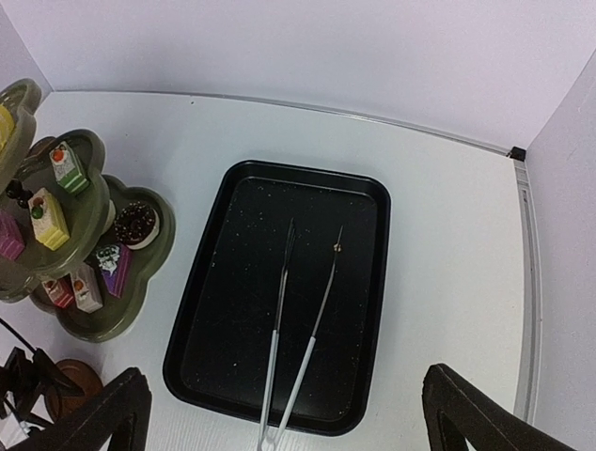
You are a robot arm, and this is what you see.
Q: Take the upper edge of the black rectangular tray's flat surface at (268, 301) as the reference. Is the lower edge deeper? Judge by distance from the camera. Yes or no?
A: no
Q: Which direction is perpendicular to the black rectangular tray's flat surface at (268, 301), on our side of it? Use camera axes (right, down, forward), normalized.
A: x=-0.02, y=-0.46, z=-0.89
